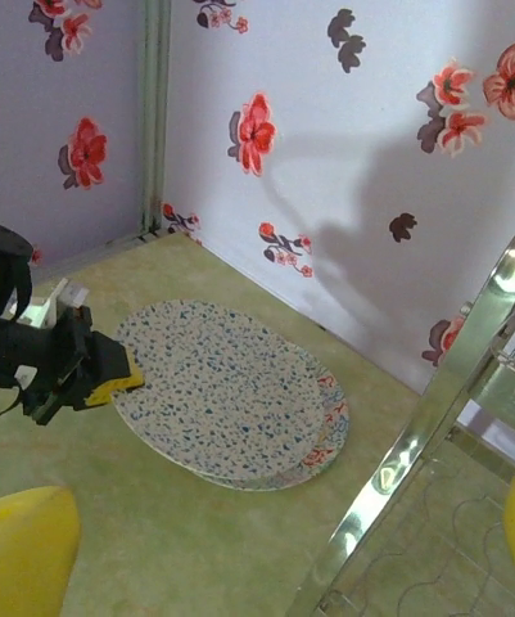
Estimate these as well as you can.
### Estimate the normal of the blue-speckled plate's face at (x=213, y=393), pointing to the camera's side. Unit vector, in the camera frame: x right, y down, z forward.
x=0.42, y=-0.68, z=-0.60

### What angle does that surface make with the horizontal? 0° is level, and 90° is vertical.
16°

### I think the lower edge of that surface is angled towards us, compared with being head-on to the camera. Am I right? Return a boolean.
true

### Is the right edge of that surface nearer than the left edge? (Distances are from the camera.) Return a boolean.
false

